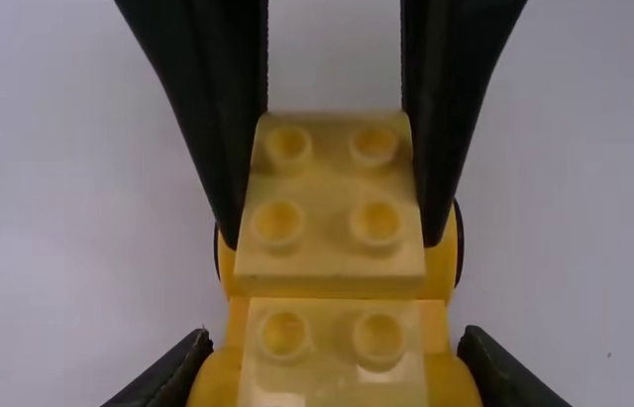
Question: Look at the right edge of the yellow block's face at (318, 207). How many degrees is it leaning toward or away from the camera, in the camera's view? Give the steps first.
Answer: Normal (right, down, forward): [-0.07, -0.40, -0.91]
Result: 4 deg toward

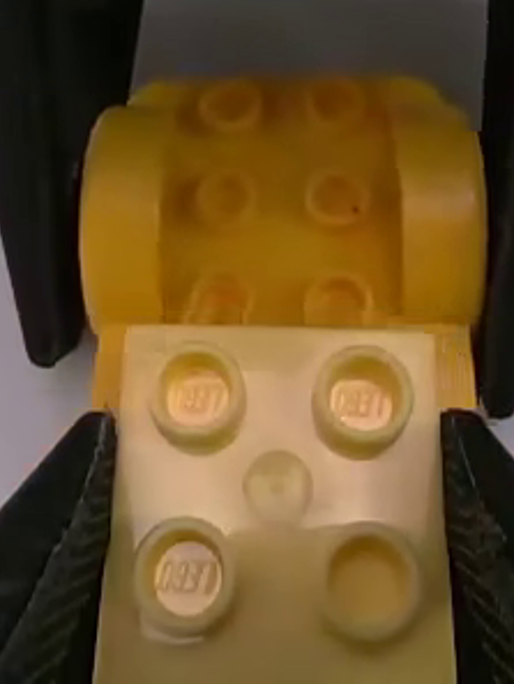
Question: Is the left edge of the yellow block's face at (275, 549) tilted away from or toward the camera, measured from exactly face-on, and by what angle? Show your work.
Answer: Normal (right, down, forward): [-0.01, -0.27, -0.96]
Result: 1 deg toward

